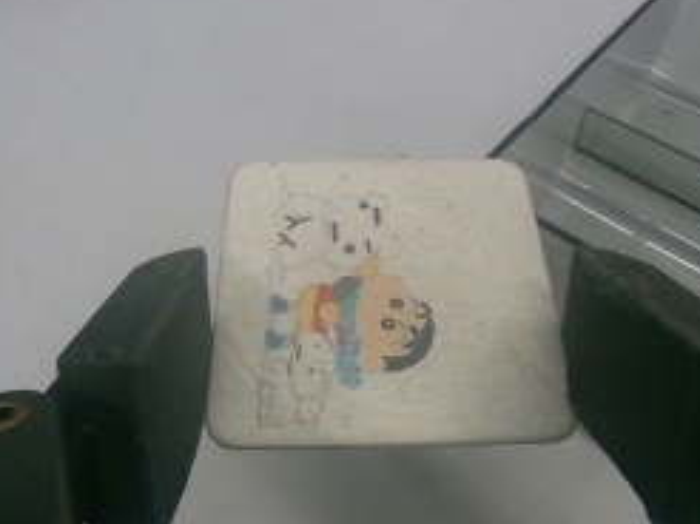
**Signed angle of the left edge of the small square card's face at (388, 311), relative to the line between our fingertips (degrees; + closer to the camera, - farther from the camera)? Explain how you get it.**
Normal (right, down, forward): [0.00, -0.50, -0.87]
Line between the fingertips: [1.00, 0.01, 0.02]
Result: -1

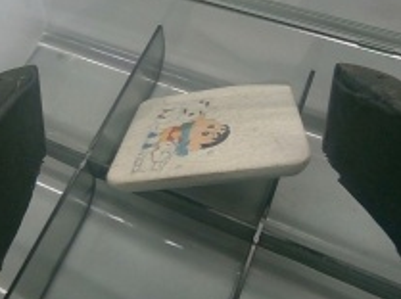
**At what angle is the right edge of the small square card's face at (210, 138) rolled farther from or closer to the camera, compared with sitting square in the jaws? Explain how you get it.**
Normal (right, down, forward): [-0.18, -0.82, -0.55]
Line between the fingertips: [0.99, 0.00, 0.11]
Result: Closer to the camera by 14°

